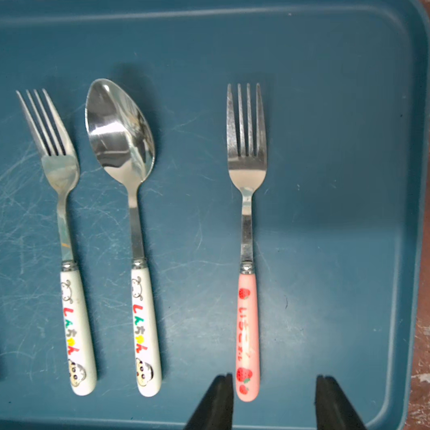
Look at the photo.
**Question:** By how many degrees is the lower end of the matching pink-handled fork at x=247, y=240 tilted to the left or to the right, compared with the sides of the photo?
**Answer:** 0 deg

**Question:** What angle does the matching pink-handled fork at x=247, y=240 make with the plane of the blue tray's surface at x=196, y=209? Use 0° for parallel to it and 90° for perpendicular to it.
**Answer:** 6 deg

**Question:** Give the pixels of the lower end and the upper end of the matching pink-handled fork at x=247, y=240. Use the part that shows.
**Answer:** x=247, y=401 and x=247, y=83

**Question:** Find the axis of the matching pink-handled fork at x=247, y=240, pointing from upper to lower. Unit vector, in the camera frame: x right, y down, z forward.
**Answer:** [0.00, 1.00, -0.01]

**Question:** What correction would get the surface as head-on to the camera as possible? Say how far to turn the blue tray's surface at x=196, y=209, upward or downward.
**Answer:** turn it 4 deg upward

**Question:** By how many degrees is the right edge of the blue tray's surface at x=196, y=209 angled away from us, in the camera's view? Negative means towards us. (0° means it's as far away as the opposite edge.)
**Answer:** -18

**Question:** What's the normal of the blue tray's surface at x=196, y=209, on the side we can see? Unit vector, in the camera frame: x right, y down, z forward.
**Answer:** [-0.25, 0.09, -0.96]

